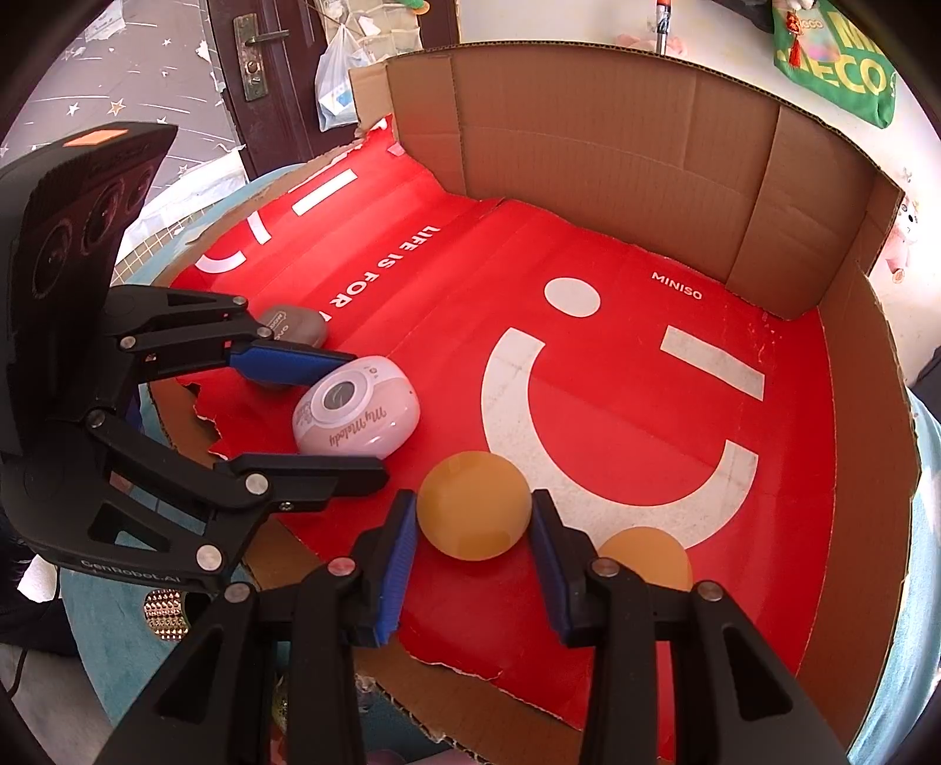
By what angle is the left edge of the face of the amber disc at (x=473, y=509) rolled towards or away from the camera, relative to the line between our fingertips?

away by 6°

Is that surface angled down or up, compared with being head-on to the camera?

up

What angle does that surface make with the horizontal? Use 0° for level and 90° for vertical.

3°

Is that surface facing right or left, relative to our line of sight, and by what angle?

left by 6°

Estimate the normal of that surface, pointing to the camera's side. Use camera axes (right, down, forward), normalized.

(-0.10, -0.57, -0.81)

